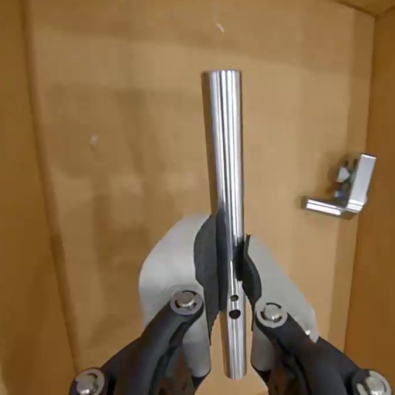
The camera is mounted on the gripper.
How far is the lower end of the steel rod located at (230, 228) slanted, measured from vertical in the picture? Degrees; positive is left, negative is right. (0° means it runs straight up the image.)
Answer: -3
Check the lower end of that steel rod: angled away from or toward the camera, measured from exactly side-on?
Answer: Away
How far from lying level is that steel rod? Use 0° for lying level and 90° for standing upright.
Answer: 7 degrees
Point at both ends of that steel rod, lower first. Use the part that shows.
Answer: (239, 379) and (221, 69)
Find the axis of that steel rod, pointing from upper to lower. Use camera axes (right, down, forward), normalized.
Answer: [0.09, 0.96, 0.25]
